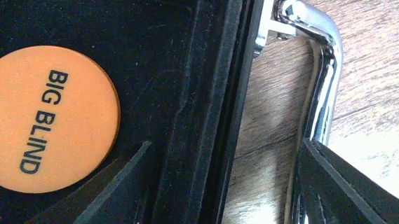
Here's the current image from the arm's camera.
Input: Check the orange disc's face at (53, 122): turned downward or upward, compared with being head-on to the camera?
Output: downward
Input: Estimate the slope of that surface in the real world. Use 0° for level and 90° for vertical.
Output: 2 deg
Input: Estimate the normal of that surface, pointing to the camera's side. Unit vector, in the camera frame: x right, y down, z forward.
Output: [0.06, 0.12, -0.99]
